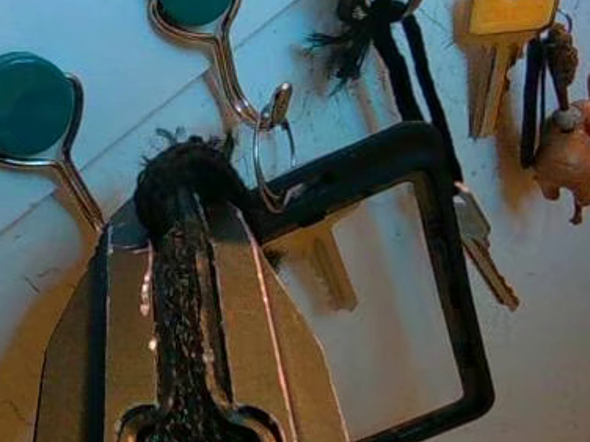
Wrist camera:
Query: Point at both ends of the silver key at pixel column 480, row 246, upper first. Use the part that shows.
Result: column 457, row 184 and column 505, row 311
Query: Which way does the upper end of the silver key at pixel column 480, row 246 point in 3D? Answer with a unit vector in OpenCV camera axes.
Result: [-0.35, -0.70, -0.62]
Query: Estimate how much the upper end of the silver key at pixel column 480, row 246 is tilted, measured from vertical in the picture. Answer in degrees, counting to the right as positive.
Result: -21
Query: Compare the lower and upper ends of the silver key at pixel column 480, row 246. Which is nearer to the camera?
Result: Upper
